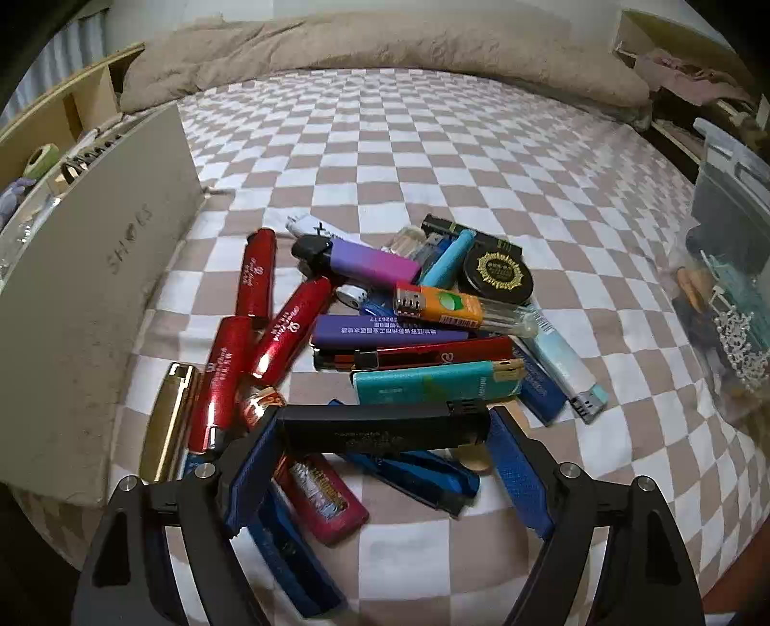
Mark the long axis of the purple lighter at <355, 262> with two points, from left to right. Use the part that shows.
<292, 248> and <418, 279>
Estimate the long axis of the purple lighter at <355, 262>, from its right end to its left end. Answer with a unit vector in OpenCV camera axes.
x=-0.93, y=-0.28, z=0.22
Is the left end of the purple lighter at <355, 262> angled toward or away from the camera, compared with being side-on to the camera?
Away from the camera
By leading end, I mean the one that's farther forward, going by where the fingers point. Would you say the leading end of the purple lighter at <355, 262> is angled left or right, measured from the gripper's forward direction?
Left
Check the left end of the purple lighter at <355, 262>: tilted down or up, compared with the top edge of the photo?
Up
